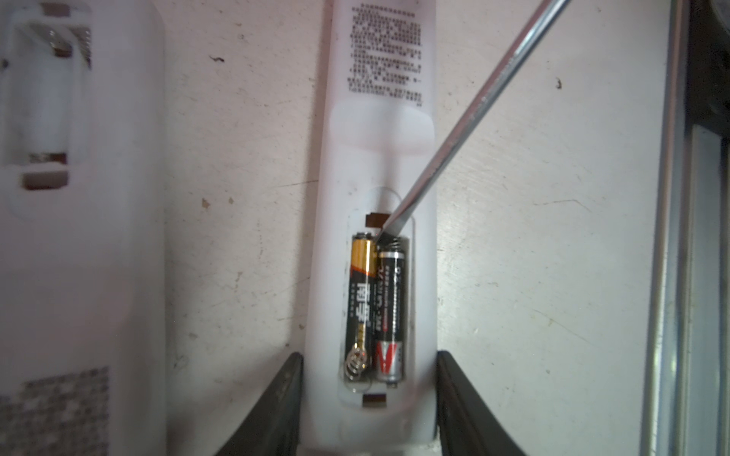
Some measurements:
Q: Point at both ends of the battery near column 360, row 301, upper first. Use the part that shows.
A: column 365, row 232 and column 355, row 380
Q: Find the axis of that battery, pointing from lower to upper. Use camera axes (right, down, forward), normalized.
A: [0.07, -0.99, 0.15]
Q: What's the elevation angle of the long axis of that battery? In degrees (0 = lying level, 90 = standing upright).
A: 1°
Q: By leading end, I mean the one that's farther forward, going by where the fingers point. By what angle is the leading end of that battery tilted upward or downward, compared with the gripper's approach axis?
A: 54° upward
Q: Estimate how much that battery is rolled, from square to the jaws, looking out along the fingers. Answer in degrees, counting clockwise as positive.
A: 5
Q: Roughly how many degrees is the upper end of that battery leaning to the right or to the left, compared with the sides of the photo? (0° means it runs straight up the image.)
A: 4° to the right
